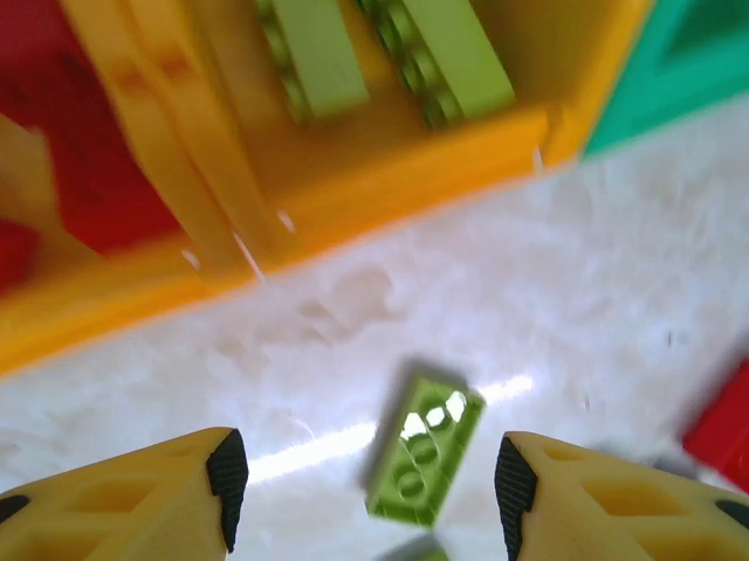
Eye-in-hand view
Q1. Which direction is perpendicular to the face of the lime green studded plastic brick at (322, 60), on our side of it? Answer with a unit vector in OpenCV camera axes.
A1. x=0.20, y=0.13, z=-0.97

